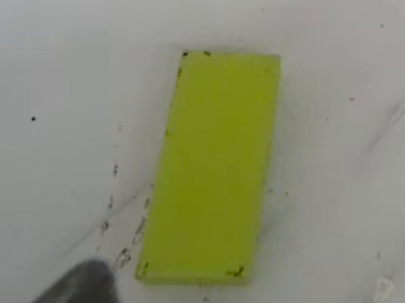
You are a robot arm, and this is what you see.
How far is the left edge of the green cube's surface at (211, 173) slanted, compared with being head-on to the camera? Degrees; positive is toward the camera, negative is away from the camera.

-7

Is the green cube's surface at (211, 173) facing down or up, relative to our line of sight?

up

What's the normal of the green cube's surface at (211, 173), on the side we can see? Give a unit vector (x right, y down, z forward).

[-0.14, -0.23, -0.96]

